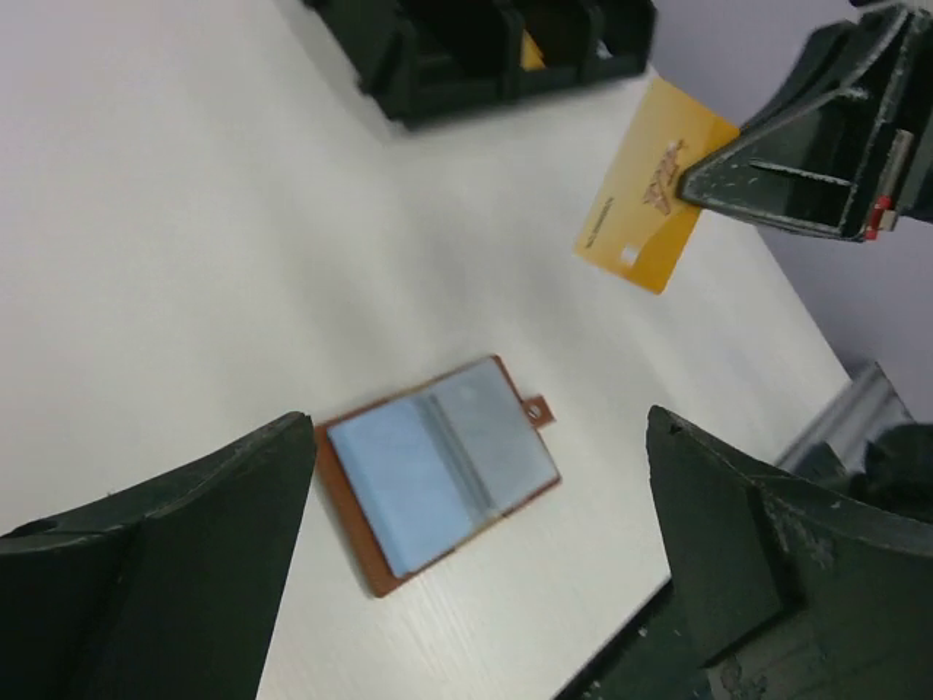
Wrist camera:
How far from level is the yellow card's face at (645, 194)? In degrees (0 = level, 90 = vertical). 41°
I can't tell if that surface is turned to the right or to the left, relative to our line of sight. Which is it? Right
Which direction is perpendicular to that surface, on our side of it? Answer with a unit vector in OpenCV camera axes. x=0.11, y=0.19, z=-0.98
